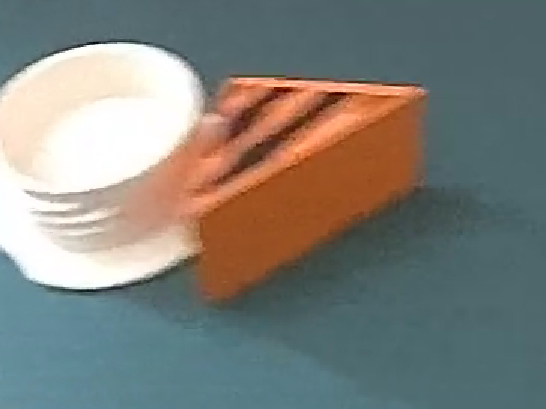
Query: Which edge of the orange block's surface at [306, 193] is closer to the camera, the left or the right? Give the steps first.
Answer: Normal (right, down, forward): x=0.54, y=0.60, z=-0.59
Result: The left edge.
